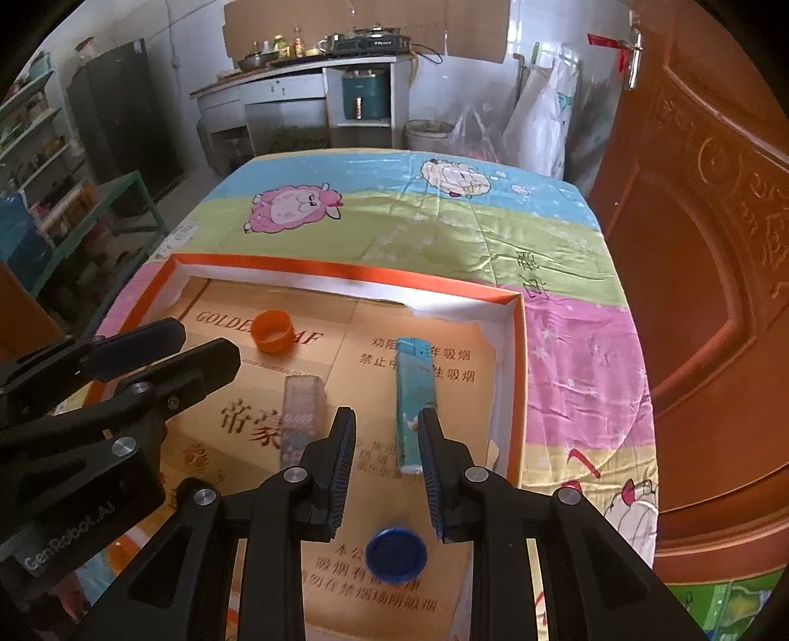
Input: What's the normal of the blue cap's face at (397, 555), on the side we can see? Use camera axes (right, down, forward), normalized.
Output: [-0.12, -0.52, -0.85]
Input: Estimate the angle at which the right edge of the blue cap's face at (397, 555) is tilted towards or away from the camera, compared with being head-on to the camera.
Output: towards the camera by 6 degrees
